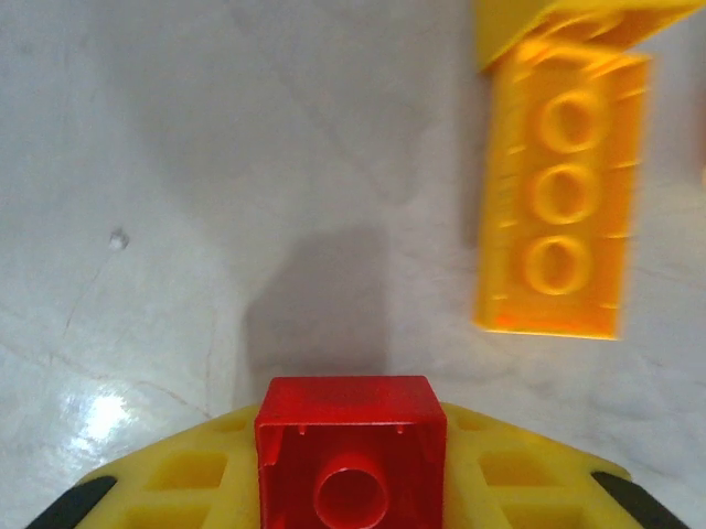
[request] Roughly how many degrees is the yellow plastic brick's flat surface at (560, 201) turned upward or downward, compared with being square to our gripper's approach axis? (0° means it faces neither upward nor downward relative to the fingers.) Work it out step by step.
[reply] Normal (right, down, forward): [0.18, 0.02, -0.98]
Fingers: [-0.02, -0.44, 0.90]
Result: upward by 25°
